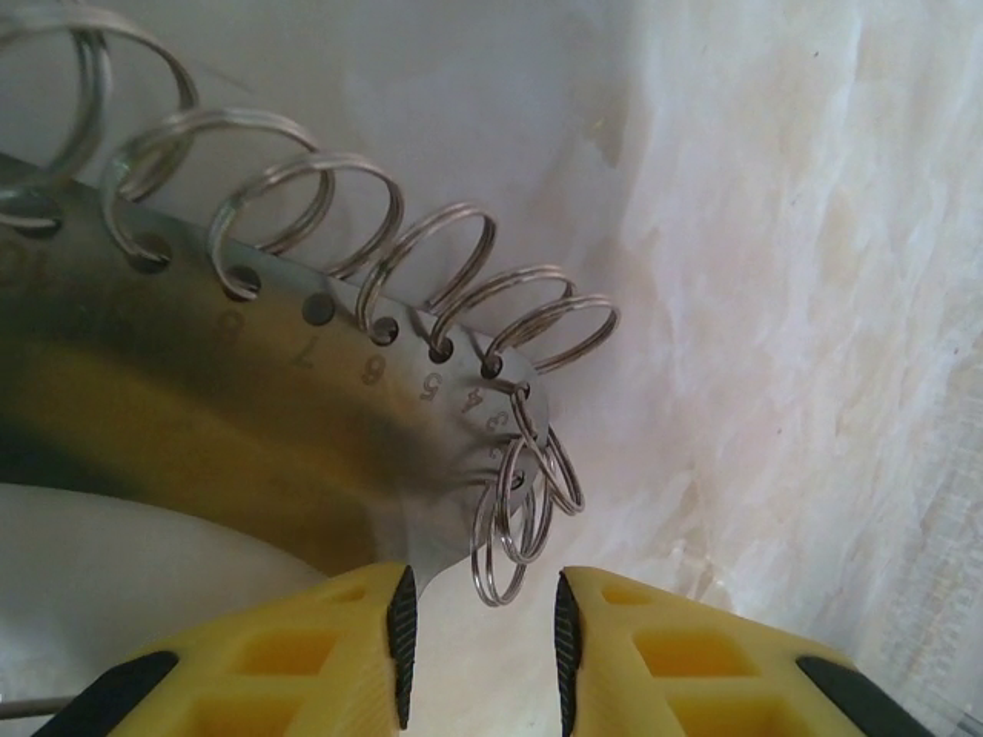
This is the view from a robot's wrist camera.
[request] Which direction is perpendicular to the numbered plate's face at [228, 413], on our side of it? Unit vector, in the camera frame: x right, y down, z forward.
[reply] x=0.57, y=0.34, z=-0.74
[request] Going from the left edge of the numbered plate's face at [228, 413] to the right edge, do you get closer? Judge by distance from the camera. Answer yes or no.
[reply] no
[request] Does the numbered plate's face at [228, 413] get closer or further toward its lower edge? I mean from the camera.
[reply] further
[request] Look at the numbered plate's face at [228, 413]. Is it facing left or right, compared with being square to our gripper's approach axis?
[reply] right
